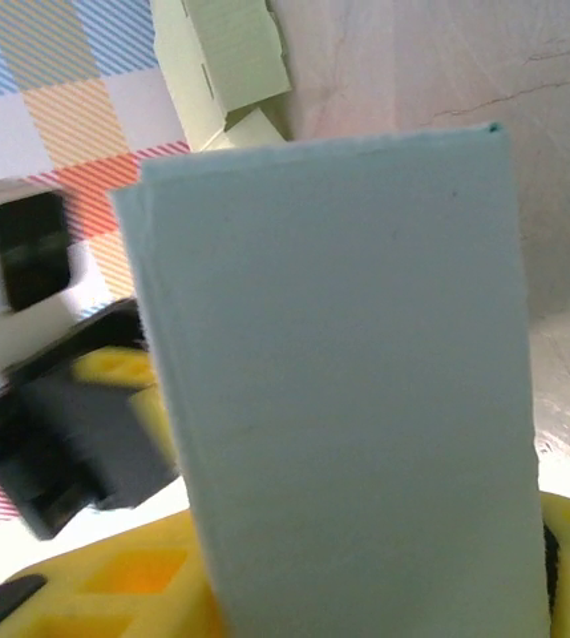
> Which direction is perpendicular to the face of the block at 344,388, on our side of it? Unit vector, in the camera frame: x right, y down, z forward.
(-0.05, 0.15, -0.99)
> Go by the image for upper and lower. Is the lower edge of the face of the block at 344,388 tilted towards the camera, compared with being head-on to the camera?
No.
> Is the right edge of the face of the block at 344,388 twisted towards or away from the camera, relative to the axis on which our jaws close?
Away from the camera.
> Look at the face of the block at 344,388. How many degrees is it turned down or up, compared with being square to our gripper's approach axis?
Up by 17°.
